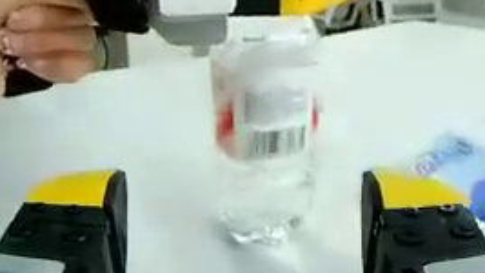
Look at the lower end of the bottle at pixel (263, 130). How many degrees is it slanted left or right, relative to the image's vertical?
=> 2° left
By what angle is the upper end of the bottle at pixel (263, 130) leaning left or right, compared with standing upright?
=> 2° right
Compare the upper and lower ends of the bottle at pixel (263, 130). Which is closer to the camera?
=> The upper end
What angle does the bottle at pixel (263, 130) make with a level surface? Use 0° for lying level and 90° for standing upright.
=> 85°
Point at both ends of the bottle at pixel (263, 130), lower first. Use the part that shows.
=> (257, 244) and (267, 15)
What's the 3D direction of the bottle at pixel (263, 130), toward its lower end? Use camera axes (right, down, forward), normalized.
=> x=-0.01, y=0.87, z=0.49
